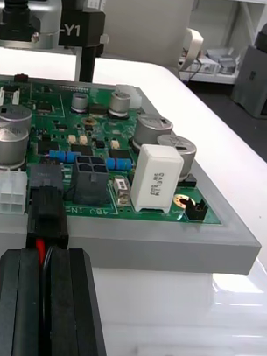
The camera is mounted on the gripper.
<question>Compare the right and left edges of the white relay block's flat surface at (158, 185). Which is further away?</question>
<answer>the right edge</answer>
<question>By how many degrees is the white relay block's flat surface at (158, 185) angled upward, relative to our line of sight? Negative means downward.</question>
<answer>-32</answer>
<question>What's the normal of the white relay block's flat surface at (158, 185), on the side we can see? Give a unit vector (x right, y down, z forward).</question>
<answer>(0.23, 0.50, -0.84)</answer>
